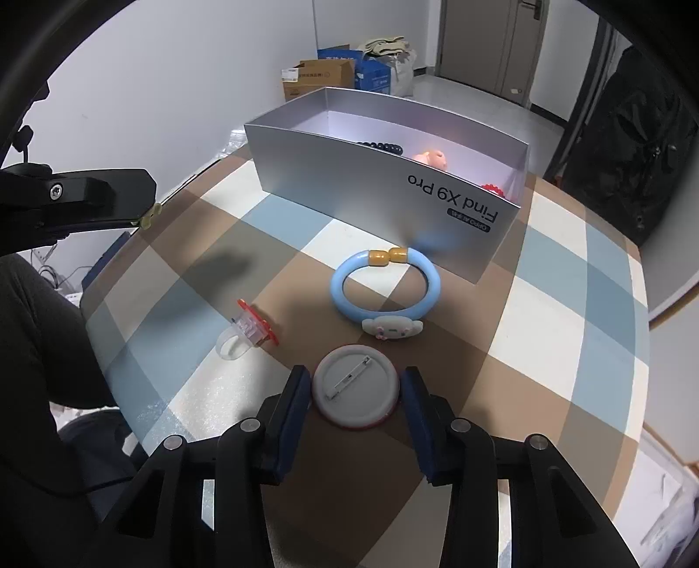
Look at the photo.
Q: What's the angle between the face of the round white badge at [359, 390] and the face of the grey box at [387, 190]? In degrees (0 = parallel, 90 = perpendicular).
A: 88°
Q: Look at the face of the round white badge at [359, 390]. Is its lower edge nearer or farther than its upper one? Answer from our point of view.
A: Nearer
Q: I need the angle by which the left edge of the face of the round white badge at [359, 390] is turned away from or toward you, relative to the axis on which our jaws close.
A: 2° away from me
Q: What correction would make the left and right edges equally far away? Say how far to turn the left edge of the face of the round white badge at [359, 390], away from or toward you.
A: Turn it 2° toward me
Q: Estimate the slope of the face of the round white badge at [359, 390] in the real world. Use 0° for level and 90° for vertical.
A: 1°
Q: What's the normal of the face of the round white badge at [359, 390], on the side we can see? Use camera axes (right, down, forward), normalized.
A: (-0.06, -0.54, -0.84)
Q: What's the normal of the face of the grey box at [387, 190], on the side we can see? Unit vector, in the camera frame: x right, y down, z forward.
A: (-0.54, 0.71, -0.45)
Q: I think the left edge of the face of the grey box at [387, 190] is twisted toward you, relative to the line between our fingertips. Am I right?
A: No
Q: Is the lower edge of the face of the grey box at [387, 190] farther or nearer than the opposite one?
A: Farther
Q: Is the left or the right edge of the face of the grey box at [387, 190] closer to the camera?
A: The right edge
